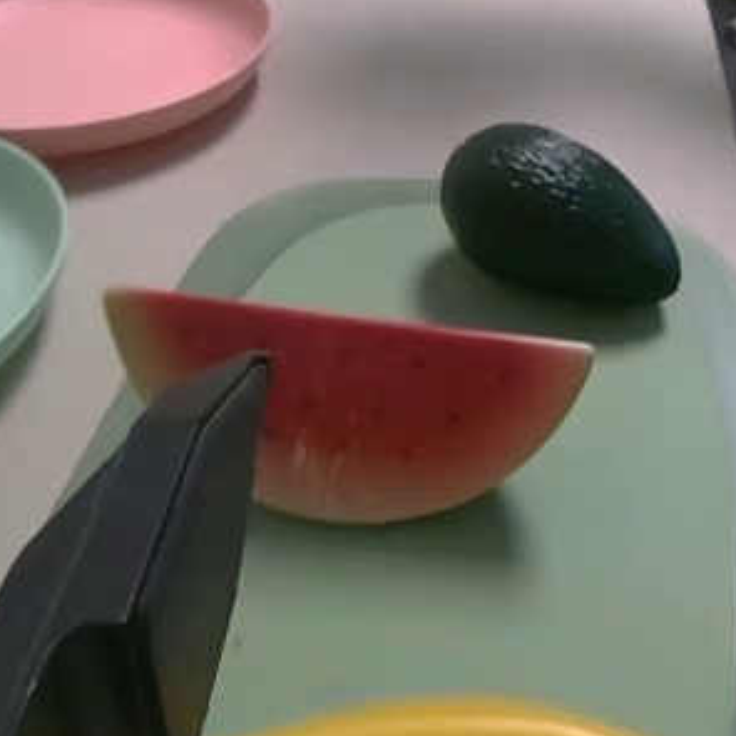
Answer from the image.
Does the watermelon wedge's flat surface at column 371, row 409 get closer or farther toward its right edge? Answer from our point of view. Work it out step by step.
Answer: Normal (right, down, forward): (-0.14, 0.42, -0.90)
Result: closer
